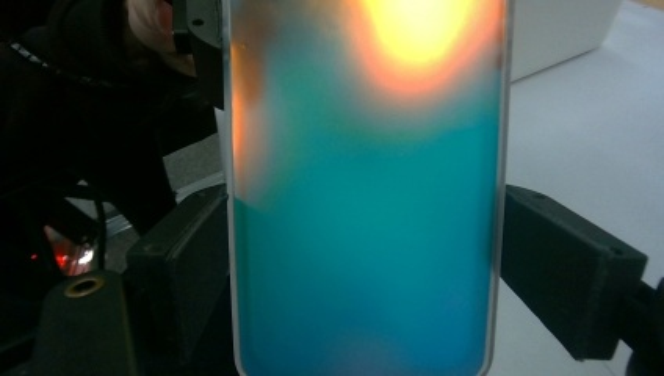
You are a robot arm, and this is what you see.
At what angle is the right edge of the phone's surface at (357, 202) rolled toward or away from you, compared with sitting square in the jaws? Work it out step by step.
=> Normal (right, down, forward): [-0.01, -0.06, -1.00]
Line between the fingertips: [1.00, 0.01, 0.01]
Result: toward by 1°
